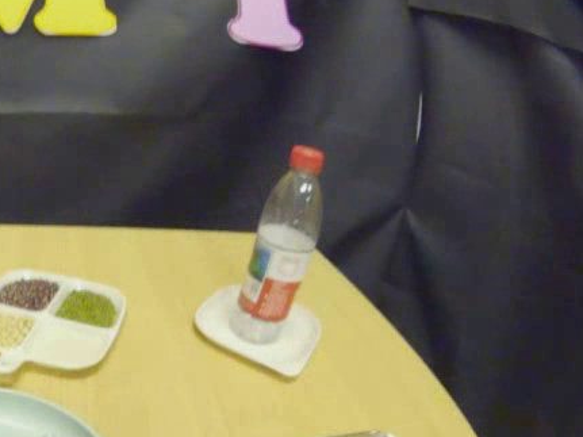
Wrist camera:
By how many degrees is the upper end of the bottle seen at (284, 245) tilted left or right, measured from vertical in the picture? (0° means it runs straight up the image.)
Right by 17°
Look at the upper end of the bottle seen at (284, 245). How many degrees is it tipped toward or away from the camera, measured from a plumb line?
Away by 8°
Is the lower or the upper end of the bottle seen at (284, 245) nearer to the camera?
Upper
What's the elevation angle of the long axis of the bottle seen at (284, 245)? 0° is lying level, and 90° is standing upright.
82°
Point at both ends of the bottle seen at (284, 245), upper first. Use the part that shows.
(307, 146) and (248, 341)
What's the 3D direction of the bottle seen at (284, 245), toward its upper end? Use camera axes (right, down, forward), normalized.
[0.26, -0.96, -0.13]
